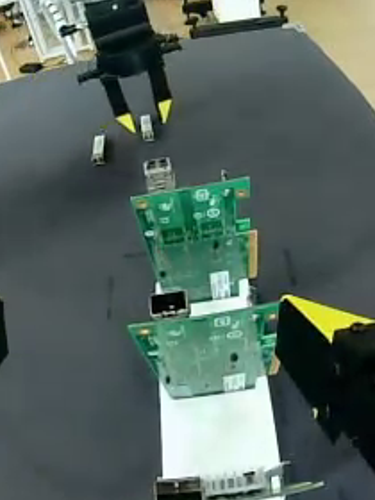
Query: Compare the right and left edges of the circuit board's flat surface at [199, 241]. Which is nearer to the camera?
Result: Left.
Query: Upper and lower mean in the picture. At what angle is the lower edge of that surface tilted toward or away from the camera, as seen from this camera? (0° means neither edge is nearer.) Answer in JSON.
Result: {"direction": "away", "degrees": 50}
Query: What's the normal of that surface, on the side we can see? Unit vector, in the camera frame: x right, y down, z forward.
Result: (0.11, 0.77, -0.62)
